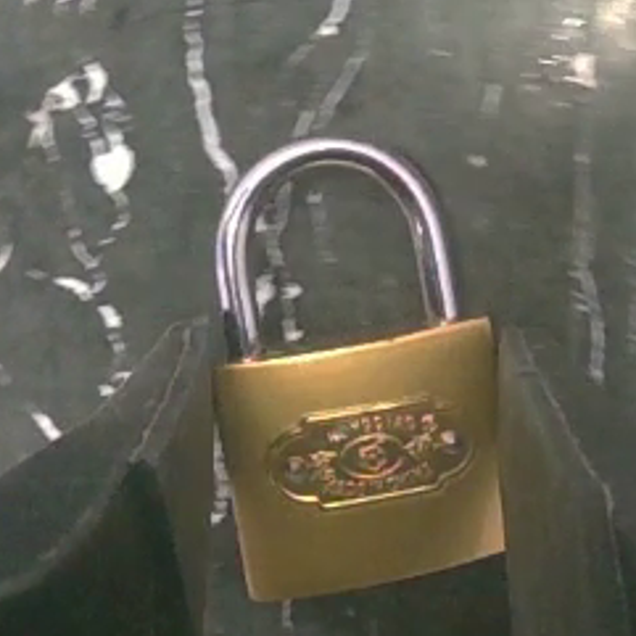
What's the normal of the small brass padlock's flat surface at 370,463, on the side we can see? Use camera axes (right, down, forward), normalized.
[-0.14, 0.19, -0.97]
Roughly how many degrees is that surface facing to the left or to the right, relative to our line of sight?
5 deg to the left
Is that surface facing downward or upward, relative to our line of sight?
Downward
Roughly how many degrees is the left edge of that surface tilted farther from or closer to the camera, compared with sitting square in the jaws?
5 deg farther from the camera
